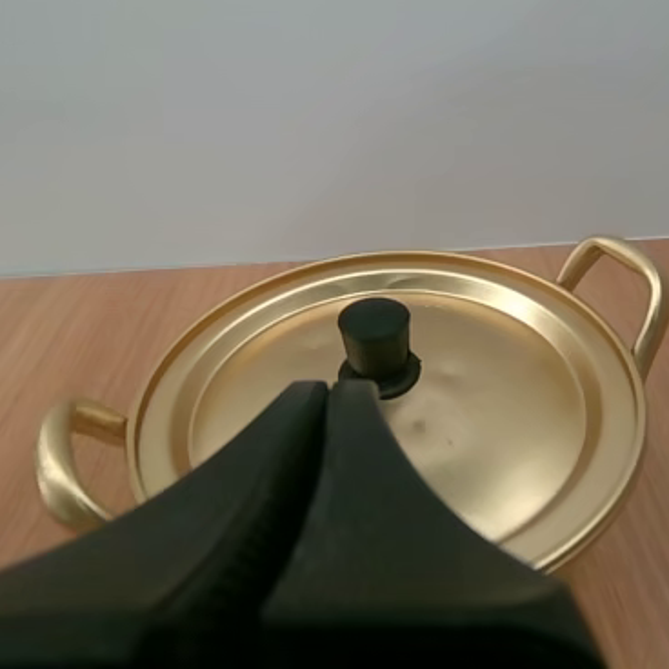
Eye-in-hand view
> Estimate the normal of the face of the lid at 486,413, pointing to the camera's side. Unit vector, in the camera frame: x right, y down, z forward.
(-0.06, -0.82, -0.57)
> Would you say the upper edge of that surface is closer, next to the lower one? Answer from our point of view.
No.
